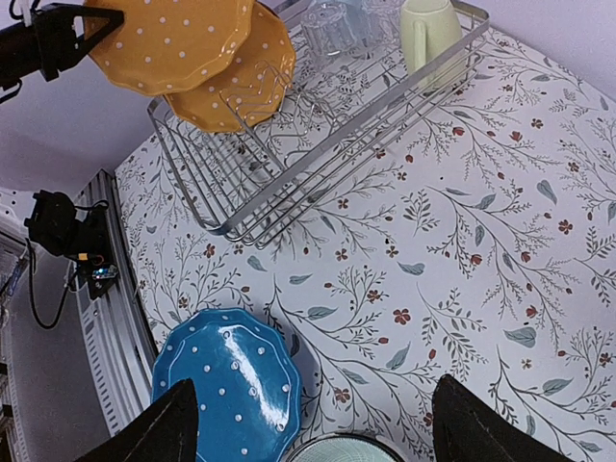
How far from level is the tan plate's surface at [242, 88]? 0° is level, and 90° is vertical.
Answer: 68 deg
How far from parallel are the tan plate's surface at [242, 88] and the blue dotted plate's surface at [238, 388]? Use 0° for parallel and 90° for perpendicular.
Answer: 67 deg
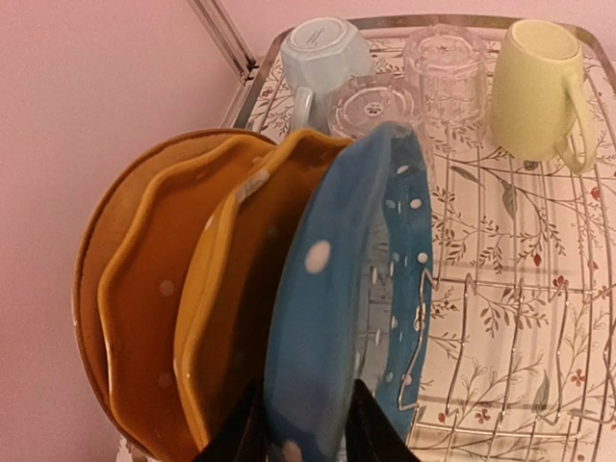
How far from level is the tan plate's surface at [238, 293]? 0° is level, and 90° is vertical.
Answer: 80 deg
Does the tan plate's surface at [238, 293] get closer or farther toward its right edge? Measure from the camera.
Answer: farther
